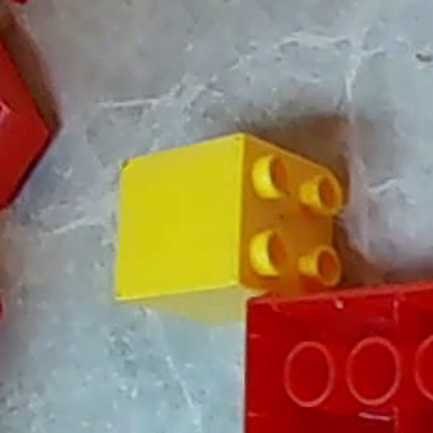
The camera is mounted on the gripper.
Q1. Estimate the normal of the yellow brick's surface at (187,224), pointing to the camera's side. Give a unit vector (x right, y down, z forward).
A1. (-0.69, -0.21, -0.70)

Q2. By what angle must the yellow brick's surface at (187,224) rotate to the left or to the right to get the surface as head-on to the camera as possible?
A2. turn it 46° right

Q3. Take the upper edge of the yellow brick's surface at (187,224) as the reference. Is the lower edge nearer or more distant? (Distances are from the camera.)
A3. nearer

